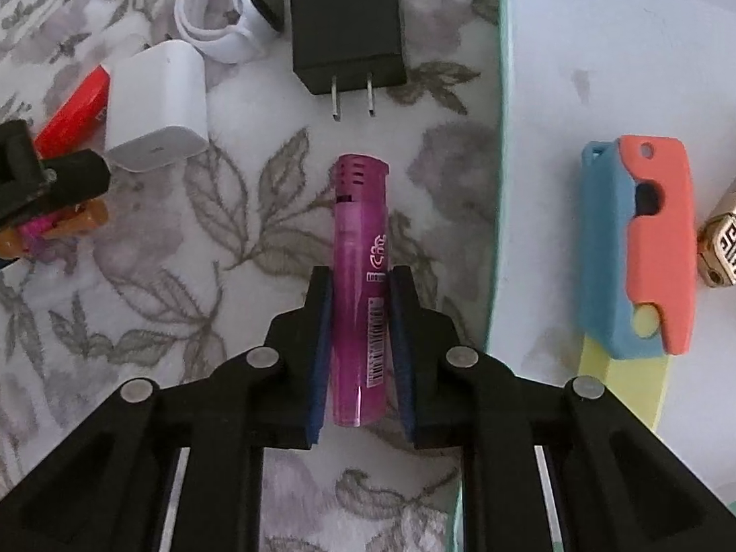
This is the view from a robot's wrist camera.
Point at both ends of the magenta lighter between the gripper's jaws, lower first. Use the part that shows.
column 357, row 426 and column 361, row 154
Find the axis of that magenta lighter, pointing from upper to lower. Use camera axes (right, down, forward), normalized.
[-0.01, 1.00, 0.05]
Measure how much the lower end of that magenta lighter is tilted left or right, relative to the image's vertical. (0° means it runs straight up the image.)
1° left.
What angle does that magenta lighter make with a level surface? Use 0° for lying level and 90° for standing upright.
4°.
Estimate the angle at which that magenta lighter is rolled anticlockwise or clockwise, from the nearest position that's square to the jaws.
1° clockwise.
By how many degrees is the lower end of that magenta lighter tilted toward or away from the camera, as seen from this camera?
6° away from the camera.
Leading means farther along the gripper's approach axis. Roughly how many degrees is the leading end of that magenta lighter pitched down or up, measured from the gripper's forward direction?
63° up.
